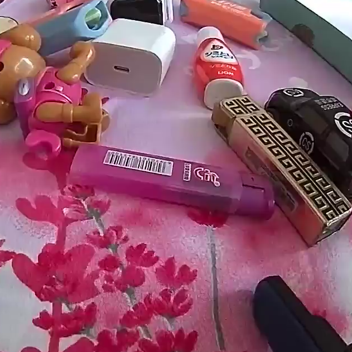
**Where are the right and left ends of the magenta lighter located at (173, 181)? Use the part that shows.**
(274, 204) and (71, 160)

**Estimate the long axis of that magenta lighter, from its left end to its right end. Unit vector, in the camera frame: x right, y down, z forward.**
(0.98, 0.21, 0.03)

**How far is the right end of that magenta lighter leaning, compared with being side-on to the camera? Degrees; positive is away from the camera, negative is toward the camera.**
2

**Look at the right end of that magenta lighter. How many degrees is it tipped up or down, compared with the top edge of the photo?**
down by 12 degrees

